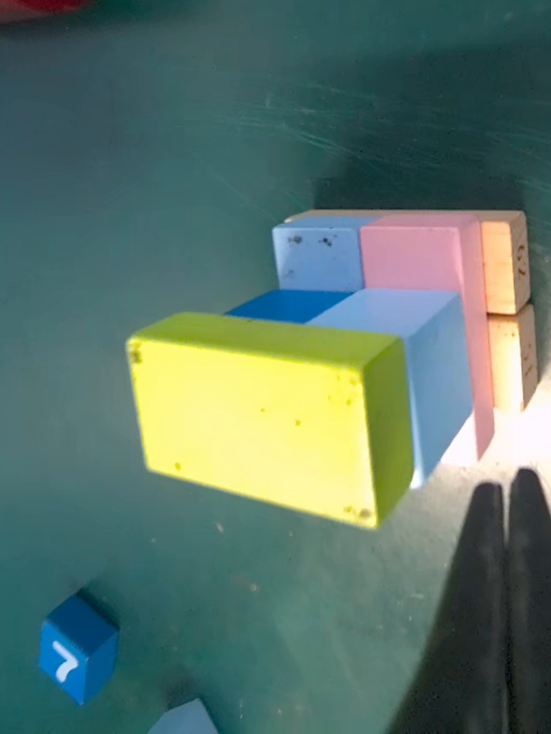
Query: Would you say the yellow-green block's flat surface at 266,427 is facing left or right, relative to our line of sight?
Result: left
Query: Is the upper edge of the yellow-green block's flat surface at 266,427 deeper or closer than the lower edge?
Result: closer
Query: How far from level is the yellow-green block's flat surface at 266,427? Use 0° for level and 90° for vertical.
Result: 1°
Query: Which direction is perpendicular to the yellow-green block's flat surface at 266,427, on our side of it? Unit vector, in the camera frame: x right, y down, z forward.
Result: [-0.62, 0.38, -0.68]
